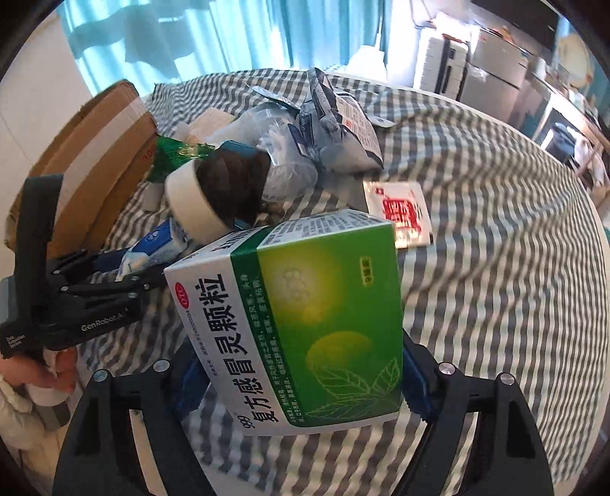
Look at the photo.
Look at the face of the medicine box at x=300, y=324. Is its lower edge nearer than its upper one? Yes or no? No
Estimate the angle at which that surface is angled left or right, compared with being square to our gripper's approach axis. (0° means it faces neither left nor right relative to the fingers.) 2 degrees left
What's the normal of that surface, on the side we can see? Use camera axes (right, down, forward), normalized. x=-0.04, y=0.19, z=-0.98
